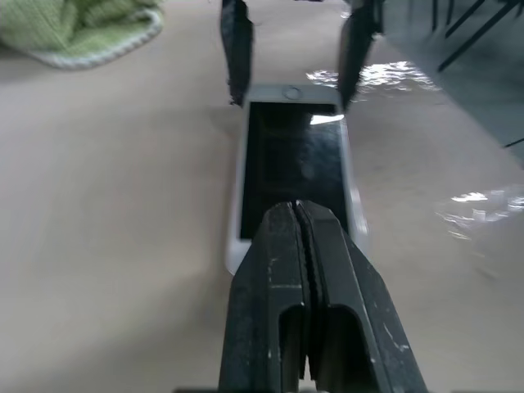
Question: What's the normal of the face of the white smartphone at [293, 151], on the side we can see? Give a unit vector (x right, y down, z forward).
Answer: (0.02, -0.58, -0.81)

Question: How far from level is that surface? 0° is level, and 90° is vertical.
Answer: 4 degrees

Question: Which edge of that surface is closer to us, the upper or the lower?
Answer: the lower edge

